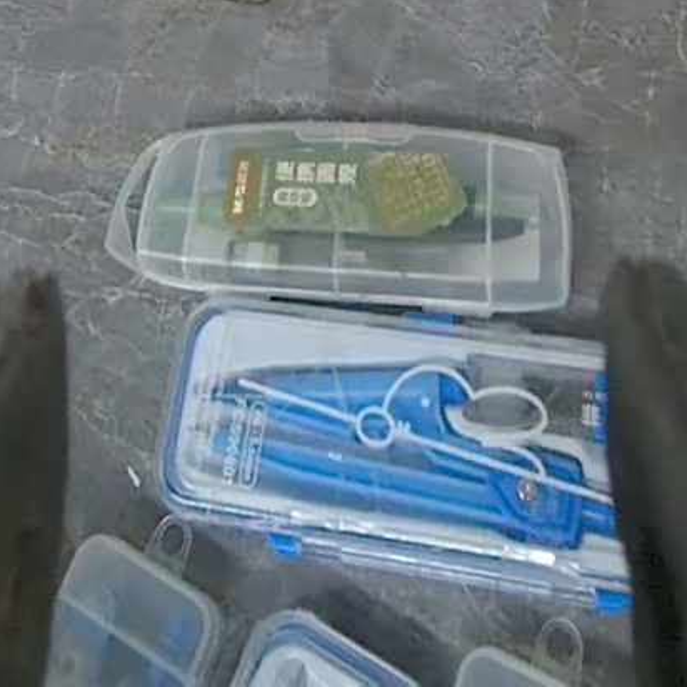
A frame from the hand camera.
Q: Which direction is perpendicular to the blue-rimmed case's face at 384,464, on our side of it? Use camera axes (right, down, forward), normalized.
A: x=-0.16, y=-0.21, z=-0.96
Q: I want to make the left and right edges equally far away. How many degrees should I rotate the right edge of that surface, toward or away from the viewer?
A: turn it away from the viewer by 8°
